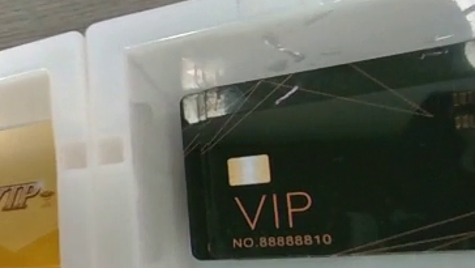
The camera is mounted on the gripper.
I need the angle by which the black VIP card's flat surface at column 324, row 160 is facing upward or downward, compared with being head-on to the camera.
up by 5°
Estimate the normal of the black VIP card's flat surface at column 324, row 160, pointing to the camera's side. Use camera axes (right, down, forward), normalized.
x=-0.09, y=-0.13, z=-0.99
